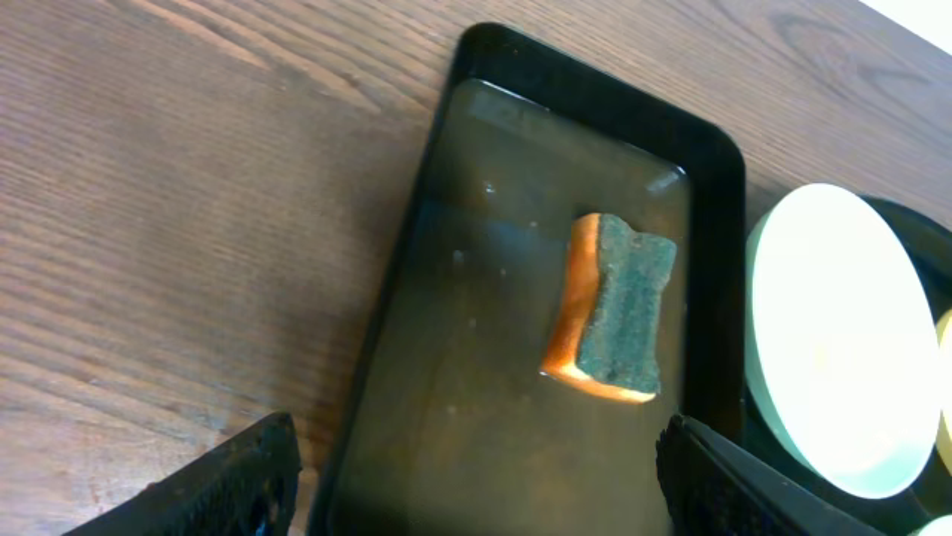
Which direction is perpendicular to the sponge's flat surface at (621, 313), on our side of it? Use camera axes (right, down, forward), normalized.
(0.29, -0.26, -0.92)
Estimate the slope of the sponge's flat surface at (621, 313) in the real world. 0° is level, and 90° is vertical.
3 deg
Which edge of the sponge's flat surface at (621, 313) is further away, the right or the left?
the right edge
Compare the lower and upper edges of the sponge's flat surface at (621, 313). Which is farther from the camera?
the upper edge
